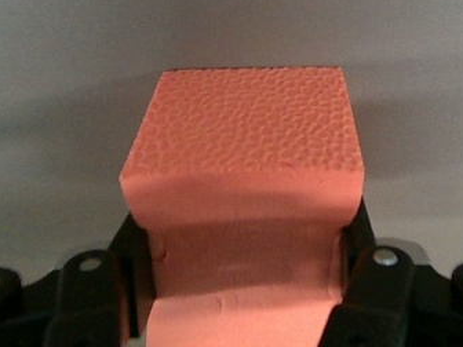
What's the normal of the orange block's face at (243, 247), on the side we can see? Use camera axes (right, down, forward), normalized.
(-0.05, 0.60, -0.80)

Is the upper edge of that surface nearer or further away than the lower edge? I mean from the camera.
Nearer

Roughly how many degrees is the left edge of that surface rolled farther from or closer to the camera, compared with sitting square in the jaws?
Closer by 2 deg

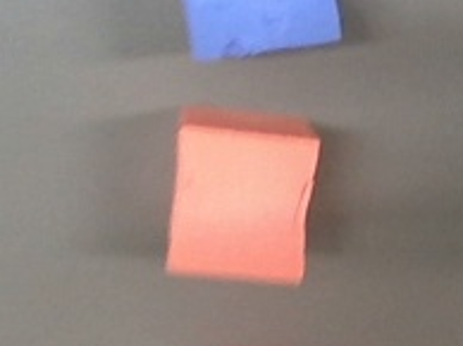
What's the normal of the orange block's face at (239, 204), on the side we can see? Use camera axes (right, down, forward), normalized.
(-0.02, 0.22, -0.98)

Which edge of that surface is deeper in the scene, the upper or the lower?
Lower

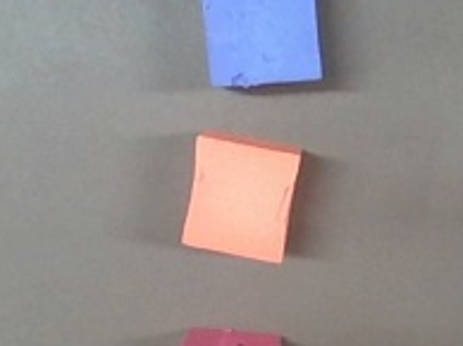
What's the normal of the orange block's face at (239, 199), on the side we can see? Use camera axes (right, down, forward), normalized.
(-0.12, 0.09, -0.99)

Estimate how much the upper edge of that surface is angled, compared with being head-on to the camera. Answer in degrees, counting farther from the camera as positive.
-7

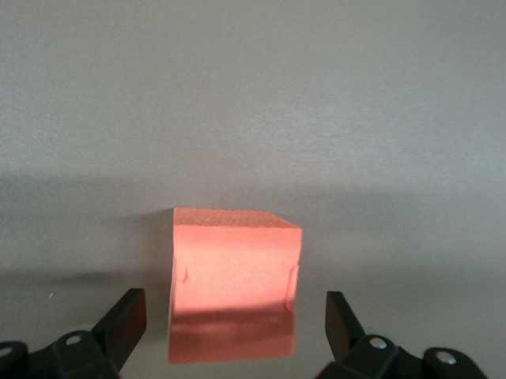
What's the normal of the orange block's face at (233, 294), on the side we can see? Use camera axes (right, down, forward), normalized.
(0.24, 0.04, -0.97)

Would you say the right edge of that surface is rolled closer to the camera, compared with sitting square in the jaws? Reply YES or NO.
NO

